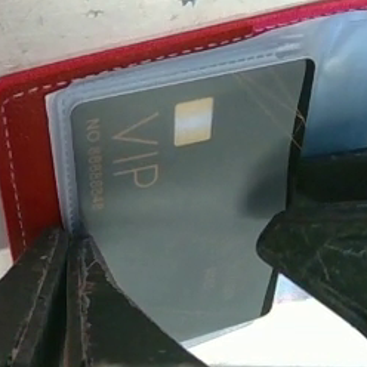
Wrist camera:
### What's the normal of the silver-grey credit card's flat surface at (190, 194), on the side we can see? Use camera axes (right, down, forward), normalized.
[0.46, 0.56, -0.70]

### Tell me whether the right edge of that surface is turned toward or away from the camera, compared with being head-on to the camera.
Away

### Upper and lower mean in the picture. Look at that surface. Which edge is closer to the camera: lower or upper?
Upper

